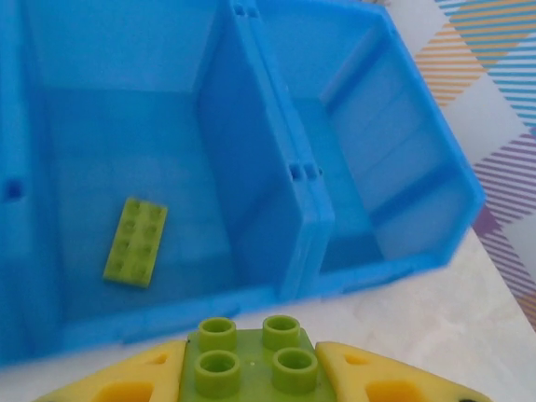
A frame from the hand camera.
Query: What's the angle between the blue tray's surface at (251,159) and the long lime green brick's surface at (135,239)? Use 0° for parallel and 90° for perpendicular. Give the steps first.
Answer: Normal (right, down, forward): x=-0.88, y=0.06, z=-0.48
Other normal: x=0.41, y=-0.42, z=-0.81
Result: 90 degrees
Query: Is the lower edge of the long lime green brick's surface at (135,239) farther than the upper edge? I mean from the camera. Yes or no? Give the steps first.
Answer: Normal (right, down, forward): x=0.41, y=-0.42, z=-0.81
Result: no
